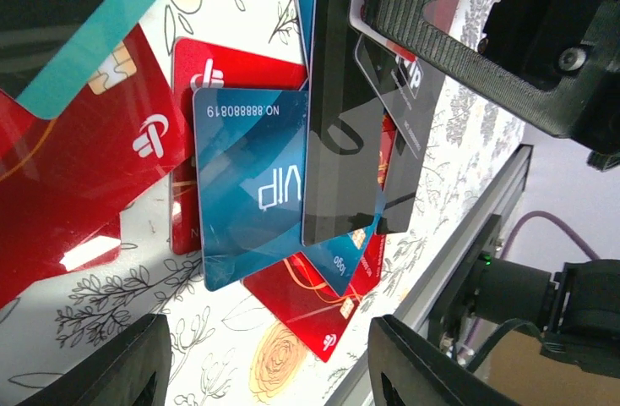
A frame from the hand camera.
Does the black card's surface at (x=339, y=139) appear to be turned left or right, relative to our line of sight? Right.
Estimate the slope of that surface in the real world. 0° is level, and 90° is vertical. 3°.
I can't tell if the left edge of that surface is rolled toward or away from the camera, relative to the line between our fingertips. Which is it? Toward the camera.
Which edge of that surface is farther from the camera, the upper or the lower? The lower edge.
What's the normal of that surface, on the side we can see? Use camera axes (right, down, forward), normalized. (0.81, 0.18, -0.56)
